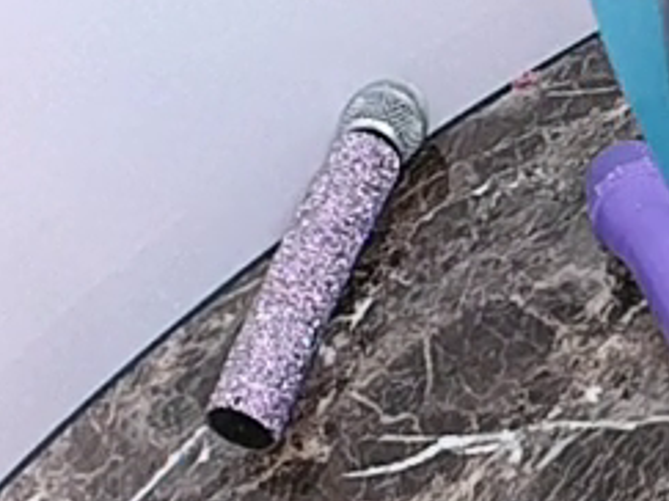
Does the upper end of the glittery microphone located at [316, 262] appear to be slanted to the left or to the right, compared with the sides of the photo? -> Right
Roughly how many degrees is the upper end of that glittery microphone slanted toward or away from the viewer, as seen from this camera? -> 39° away
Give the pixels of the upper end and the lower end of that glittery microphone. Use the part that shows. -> [406, 86] and [239, 445]
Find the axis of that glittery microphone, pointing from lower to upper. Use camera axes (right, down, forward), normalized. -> [0.34, -0.71, 0.62]
